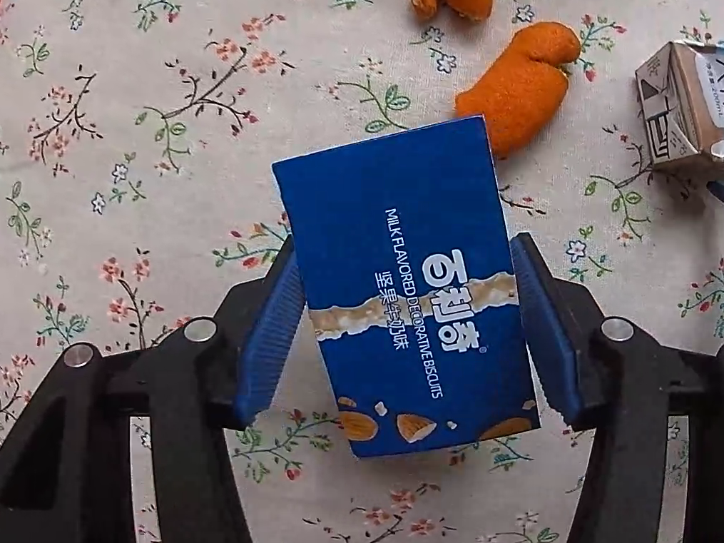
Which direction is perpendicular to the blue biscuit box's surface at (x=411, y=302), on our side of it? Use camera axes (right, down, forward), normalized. [-0.18, 0.22, -0.96]
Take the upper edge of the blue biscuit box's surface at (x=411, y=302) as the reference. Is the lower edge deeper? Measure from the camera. yes
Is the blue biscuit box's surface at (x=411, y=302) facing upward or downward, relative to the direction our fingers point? upward
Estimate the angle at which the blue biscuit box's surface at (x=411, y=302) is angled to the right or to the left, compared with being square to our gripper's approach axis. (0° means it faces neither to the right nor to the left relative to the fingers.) 6 deg to the left
